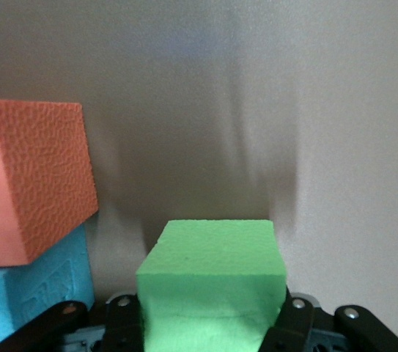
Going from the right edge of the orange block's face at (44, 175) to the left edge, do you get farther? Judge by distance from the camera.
No.
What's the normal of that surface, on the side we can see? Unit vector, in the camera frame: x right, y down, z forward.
(0.99, -0.05, -0.13)
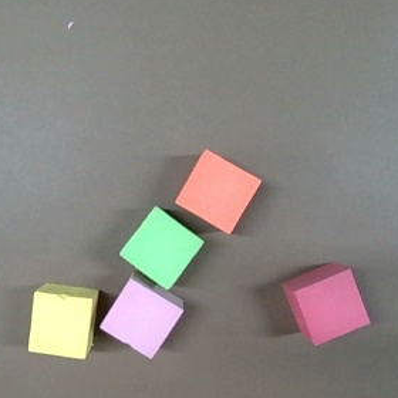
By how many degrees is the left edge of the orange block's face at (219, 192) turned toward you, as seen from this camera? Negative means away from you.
6
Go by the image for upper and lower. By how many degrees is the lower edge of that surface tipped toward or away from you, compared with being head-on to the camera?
1° toward.
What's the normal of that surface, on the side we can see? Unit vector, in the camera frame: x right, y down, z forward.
(0.08, 0.00, -1.00)
